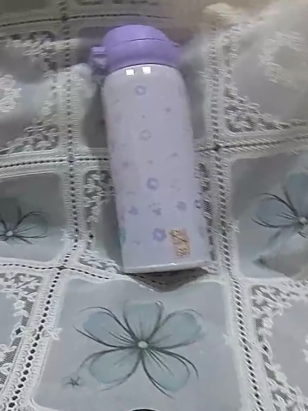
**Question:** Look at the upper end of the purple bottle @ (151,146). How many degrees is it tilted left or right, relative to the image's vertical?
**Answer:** 7° left

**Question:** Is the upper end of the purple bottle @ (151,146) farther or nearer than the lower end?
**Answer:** farther

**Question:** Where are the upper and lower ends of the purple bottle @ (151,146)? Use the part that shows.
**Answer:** (133,24) and (165,272)

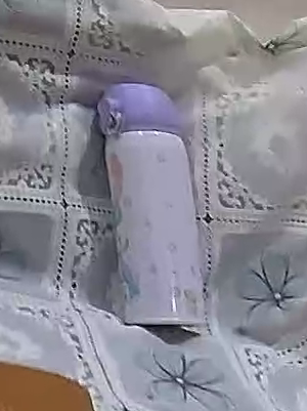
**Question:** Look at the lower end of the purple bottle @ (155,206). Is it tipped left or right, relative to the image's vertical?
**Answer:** right

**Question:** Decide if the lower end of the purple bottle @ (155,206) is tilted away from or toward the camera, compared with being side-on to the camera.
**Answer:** toward

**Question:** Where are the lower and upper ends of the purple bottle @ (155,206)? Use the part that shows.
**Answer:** (169,332) and (133,82)

